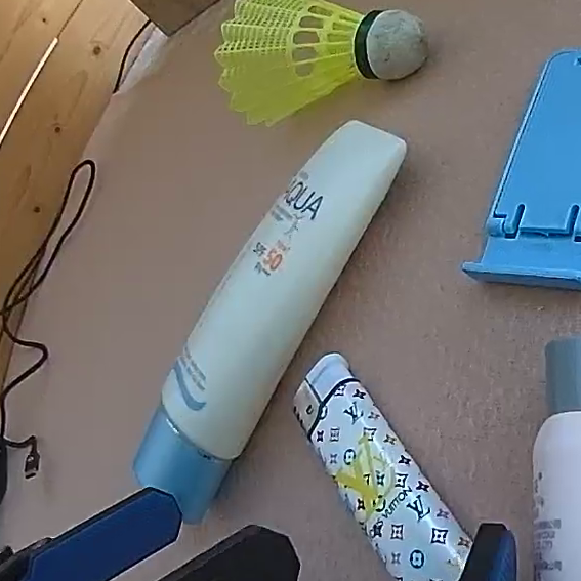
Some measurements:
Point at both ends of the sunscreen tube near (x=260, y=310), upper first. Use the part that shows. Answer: (x=384, y=125) and (x=160, y=508)
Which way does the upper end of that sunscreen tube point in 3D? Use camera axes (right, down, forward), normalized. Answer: (0.53, -0.84, -0.10)
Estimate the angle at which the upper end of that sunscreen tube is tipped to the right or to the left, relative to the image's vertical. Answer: 30° right
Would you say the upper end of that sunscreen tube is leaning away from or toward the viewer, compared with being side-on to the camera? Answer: toward
